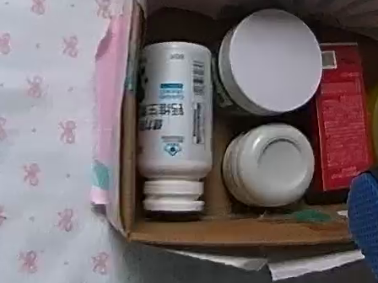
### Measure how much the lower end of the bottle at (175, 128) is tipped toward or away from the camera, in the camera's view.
4° toward

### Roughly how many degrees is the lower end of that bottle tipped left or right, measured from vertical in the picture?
0°

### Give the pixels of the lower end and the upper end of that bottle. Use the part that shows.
(173, 215) and (175, 41)

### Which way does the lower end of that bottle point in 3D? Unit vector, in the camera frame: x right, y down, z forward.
x=0.00, y=1.00, z=-0.04

